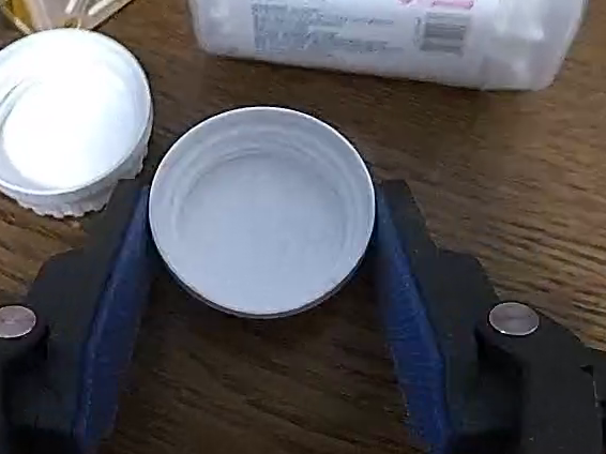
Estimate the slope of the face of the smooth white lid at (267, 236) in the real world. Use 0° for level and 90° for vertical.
4°
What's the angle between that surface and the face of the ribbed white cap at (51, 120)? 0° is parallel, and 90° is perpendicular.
4°
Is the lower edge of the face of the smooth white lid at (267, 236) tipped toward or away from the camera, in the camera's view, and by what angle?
20° toward
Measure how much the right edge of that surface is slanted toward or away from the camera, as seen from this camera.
2° toward
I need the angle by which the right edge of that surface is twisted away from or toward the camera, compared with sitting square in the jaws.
3° toward
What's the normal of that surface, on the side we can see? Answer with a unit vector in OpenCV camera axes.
x=0.01, y=-0.35, z=-0.94
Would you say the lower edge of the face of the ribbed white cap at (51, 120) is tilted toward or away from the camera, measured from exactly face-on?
toward
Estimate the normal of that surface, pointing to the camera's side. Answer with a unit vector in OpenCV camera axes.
x=0.06, y=-0.32, z=-0.94
